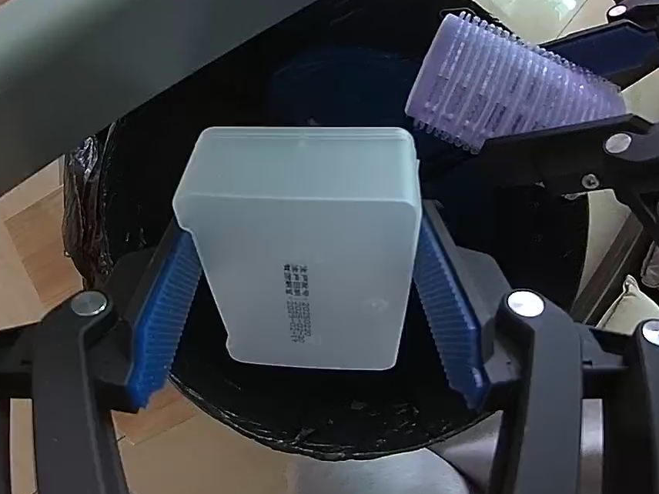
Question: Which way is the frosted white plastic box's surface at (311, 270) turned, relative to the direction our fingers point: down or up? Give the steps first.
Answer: Normal (right, down, forward): [-0.04, 0.73, -0.68]
Fingers: [-0.06, -0.54, 0.84]
Result: Down

